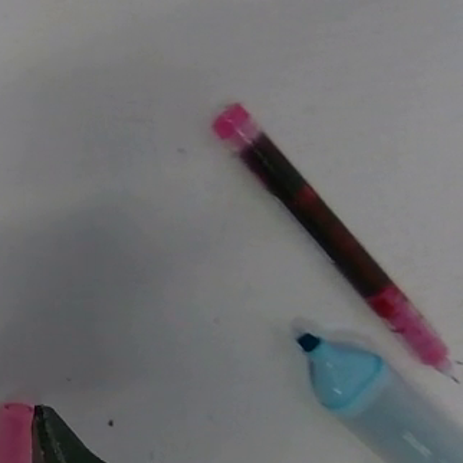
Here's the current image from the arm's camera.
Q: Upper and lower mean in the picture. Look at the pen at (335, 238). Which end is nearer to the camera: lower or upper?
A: the upper end
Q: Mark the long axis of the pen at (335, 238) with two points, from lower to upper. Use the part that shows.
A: (458, 381) and (224, 110)
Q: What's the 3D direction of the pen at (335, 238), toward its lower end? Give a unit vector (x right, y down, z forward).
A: (0.62, 0.70, 0.35)
